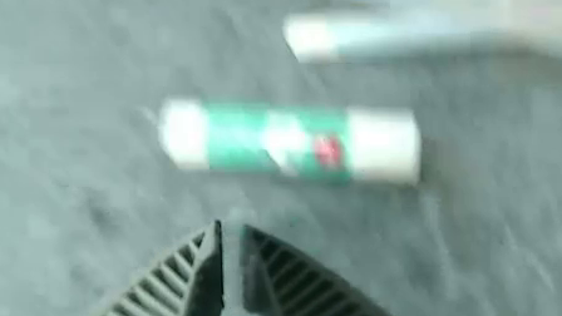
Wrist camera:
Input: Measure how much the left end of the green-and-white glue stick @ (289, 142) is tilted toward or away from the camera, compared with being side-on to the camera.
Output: 7 degrees away
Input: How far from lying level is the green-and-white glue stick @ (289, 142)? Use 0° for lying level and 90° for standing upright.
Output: 1 degree
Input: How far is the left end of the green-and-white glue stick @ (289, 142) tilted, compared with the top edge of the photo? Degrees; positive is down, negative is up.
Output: -4
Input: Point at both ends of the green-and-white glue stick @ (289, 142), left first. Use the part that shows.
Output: (160, 132) and (420, 152)
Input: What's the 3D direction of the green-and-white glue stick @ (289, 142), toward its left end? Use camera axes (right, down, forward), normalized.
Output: x=-0.99, y=-0.08, z=0.12
